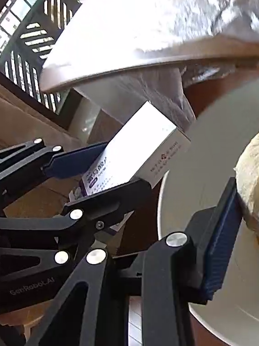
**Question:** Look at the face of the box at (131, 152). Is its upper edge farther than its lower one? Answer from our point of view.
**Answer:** yes

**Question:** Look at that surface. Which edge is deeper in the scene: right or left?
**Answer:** left

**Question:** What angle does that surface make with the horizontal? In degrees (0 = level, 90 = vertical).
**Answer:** 10°

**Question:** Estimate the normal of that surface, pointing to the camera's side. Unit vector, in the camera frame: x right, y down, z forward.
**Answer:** x=-0.67, y=-0.45, z=-0.59

